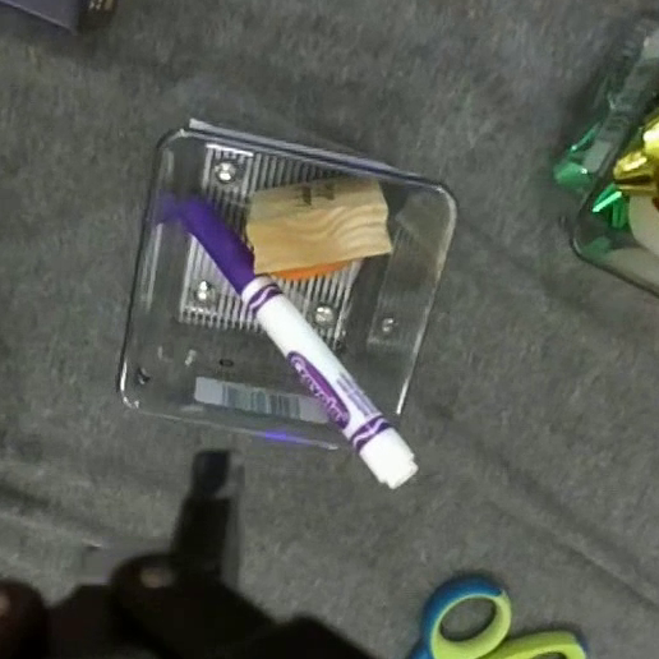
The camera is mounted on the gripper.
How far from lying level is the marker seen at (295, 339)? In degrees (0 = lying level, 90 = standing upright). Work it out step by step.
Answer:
Ends: upper (182, 193); lower (405, 481)
Axis, lower to upper (right, down, forward): [-0.58, -0.73, 0.37]
Up: [0.07, 0.35, -0.93]
Result: 40 degrees
